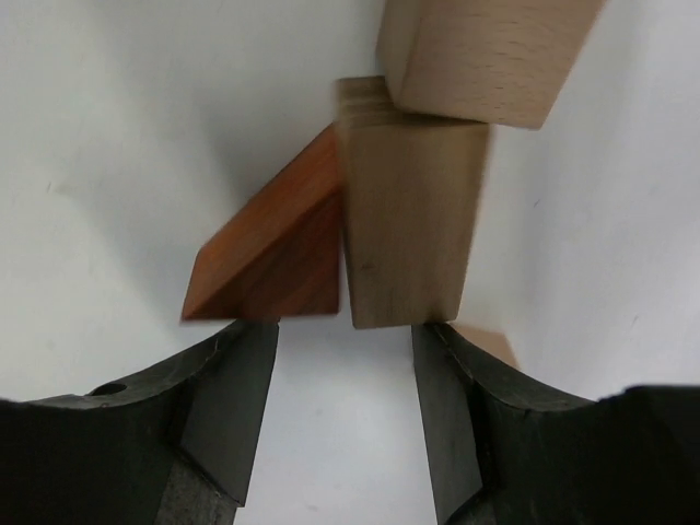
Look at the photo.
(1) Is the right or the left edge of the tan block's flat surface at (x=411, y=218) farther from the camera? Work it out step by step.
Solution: Normal (right, down, forward): [0.09, 0.66, -0.74]
Result: the right edge
